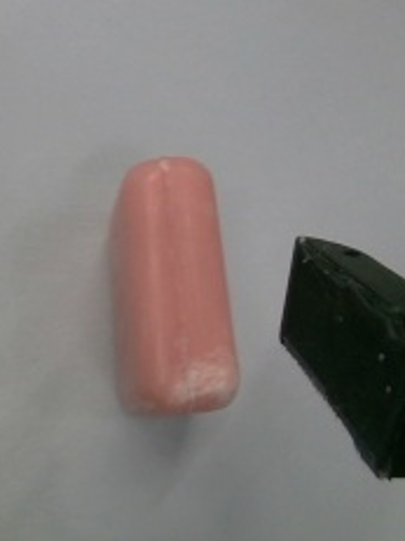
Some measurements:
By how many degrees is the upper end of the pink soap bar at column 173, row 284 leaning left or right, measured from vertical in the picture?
5 degrees left
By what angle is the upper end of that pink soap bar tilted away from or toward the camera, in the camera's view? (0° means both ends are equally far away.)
16 degrees away
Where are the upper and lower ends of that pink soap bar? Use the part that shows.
column 162, row 158 and column 184, row 412
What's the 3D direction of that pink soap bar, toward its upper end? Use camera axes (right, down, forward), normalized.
x=-0.10, y=-0.95, z=0.28
